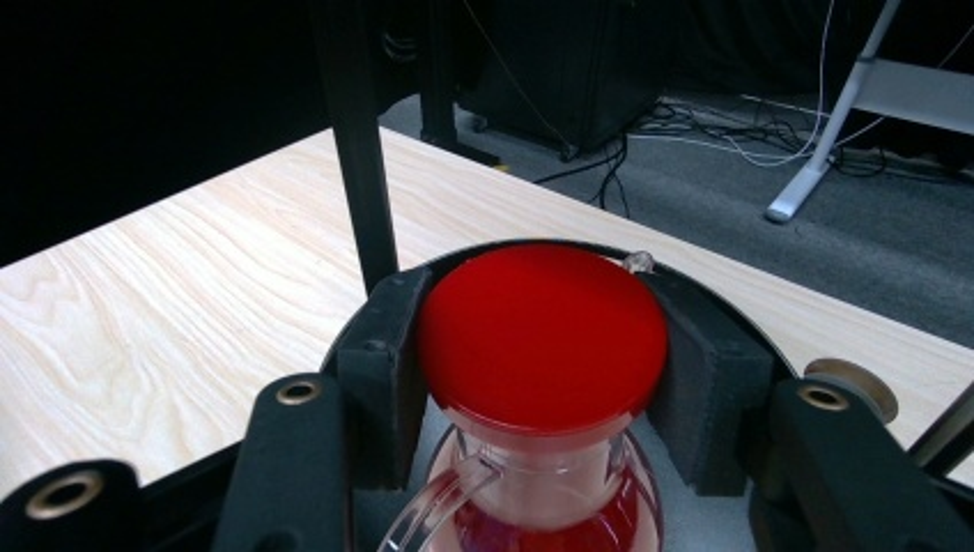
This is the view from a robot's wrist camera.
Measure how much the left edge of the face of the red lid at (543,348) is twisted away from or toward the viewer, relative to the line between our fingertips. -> Away from the viewer by 1 deg
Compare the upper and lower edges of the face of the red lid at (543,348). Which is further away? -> The upper edge
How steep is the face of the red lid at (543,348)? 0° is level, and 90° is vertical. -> 4 deg
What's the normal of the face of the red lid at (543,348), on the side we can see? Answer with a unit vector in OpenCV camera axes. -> [-0.02, -0.71, -0.70]
